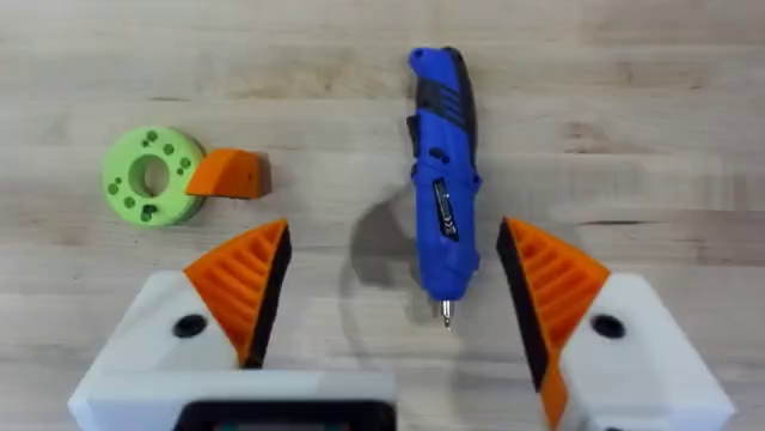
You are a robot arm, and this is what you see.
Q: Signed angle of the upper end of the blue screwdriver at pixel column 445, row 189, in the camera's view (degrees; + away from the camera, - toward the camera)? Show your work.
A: Ends: upper column 444, row 46; lower column 446, row 328
Axis, lower to upper (right, down, forward): (0.00, -1.00, 0.04)
Result: 6
